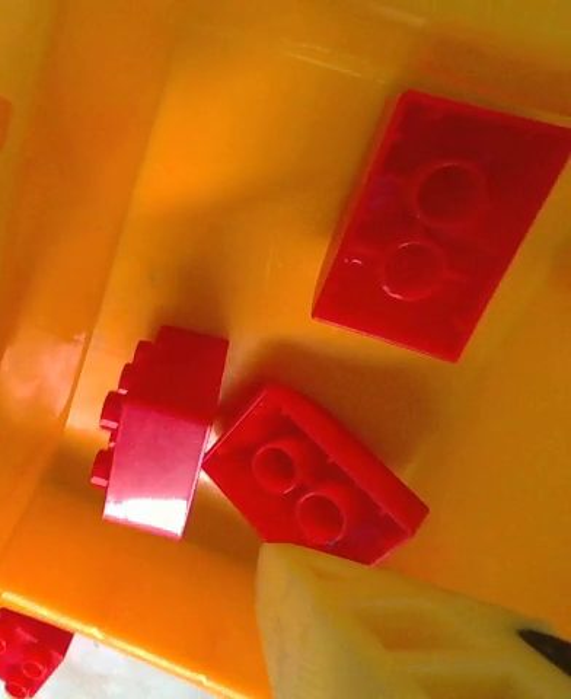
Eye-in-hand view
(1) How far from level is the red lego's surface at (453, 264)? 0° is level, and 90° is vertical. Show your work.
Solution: Normal (right, down, forward): [0.00, 0.32, -0.95]
Up: [-0.01, 0.37, -0.93]
Result: 3°.
